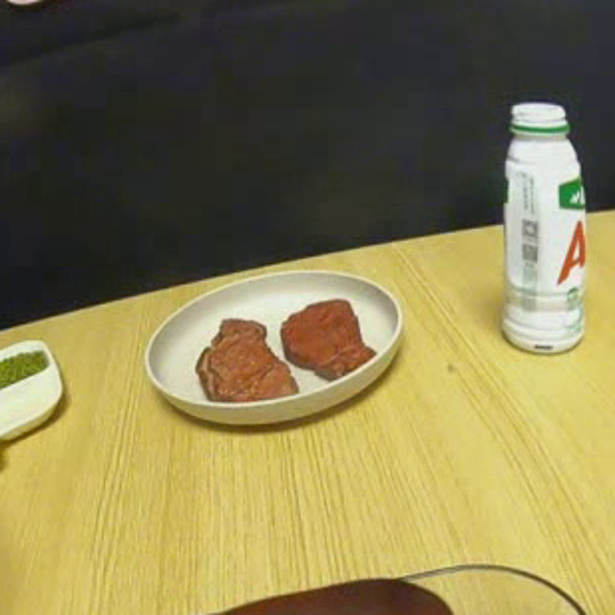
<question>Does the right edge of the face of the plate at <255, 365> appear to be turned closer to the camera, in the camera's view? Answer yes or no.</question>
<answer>Yes</answer>
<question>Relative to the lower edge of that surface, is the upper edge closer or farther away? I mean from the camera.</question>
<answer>Farther away</answer>
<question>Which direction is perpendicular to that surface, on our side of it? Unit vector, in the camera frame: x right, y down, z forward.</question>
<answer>[-0.20, -0.83, -0.51]</answer>
